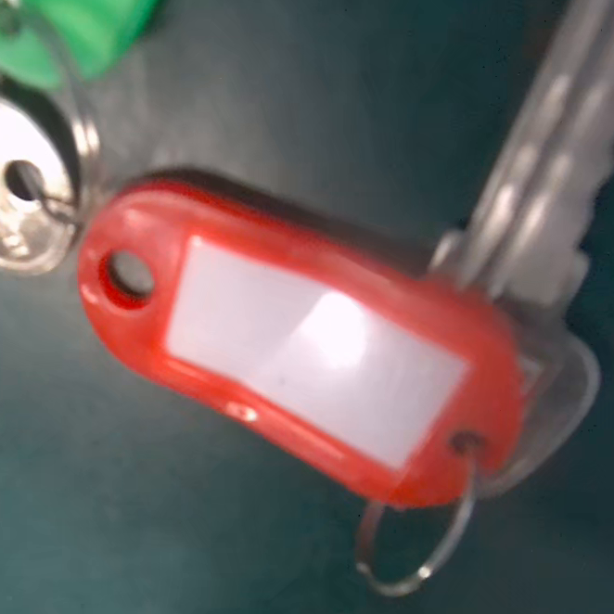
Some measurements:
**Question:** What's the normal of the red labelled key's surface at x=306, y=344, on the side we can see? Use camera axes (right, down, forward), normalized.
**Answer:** [-0.11, 0.30, -0.95]

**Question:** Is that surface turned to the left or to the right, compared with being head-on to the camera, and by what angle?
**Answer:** to the left by 7°

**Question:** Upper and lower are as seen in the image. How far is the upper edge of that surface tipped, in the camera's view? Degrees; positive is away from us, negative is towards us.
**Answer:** -20

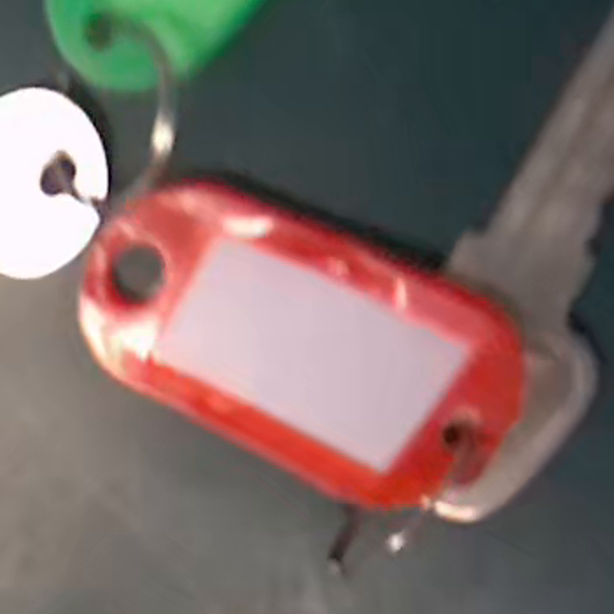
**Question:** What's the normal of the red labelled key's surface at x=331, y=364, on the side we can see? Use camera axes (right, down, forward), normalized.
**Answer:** [-0.04, 0.13, -0.99]

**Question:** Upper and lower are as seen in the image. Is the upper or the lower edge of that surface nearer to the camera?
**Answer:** the upper edge

